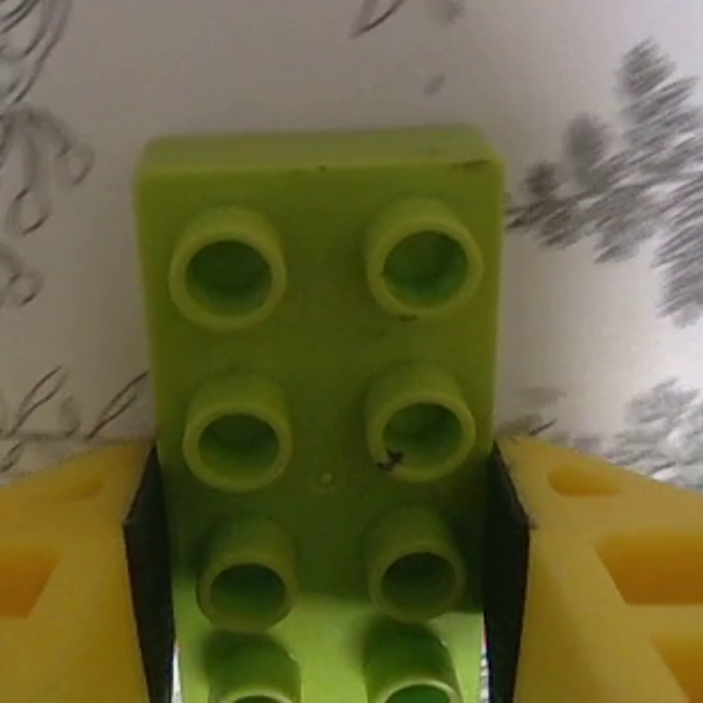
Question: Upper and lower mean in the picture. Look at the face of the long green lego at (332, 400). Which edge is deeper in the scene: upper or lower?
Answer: lower

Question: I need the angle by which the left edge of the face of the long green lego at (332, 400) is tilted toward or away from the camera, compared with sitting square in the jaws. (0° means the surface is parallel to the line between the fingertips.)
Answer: 2 degrees toward

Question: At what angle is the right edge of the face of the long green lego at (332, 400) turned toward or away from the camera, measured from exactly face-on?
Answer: 4 degrees away

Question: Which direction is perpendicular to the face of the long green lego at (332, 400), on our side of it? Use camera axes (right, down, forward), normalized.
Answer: x=0.07, y=0.49, z=-0.87

